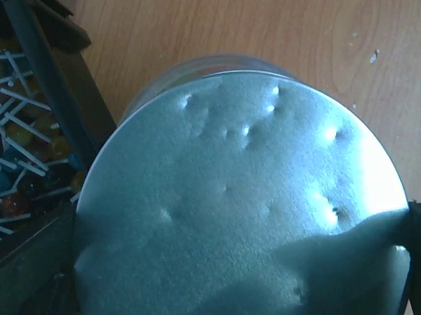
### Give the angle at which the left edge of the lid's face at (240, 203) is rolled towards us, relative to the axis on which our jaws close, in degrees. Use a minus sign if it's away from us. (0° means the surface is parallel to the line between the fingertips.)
0

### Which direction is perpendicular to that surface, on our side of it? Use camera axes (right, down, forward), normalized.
x=-0.09, y=0.01, z=-1.00

